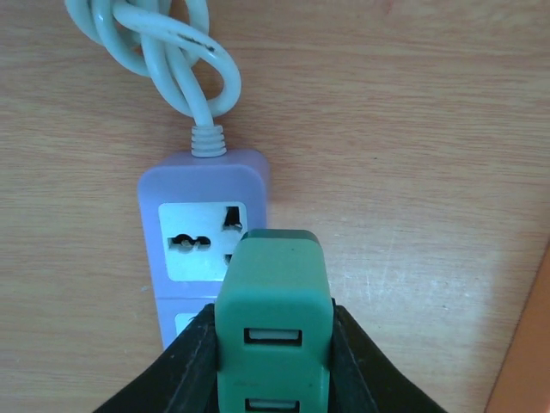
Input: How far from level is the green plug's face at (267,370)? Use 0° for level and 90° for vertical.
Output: 13 degrees
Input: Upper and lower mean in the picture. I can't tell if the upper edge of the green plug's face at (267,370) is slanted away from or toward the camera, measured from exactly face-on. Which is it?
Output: toward
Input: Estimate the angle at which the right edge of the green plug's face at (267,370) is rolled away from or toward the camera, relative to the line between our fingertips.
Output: toward by 3 degrees
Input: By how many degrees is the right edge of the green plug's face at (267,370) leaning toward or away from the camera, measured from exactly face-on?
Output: toward by 5 degrees
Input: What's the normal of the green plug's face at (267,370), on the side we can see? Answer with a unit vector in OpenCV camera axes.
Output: (-0.05, 0.10, -0.99)
